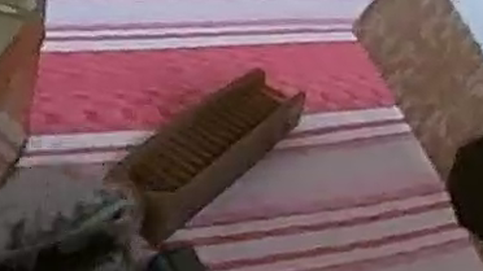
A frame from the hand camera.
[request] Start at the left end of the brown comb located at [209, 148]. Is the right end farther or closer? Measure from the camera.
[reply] Farther
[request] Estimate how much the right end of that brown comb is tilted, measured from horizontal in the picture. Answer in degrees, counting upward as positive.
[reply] 38
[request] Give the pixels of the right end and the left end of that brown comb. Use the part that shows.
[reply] [292, 82] and [125, 212]
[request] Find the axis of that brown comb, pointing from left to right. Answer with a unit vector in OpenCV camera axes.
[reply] [0.49, -0.39, 0.78]
